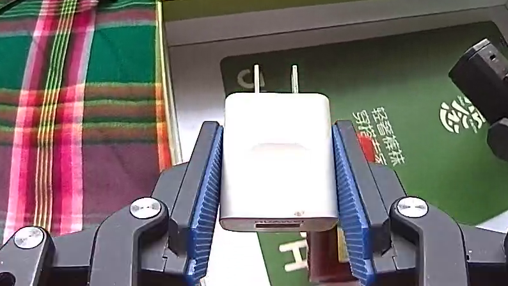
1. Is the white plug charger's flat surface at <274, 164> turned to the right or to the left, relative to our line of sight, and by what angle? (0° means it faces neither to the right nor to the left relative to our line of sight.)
0 deg.
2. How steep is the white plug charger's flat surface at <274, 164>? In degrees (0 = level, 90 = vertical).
7 deg.
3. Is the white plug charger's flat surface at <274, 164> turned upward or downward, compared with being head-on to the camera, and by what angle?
Upward by 19 deg.
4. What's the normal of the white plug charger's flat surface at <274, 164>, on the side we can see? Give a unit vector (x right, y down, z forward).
(-0.04, -0.38, -0.92)
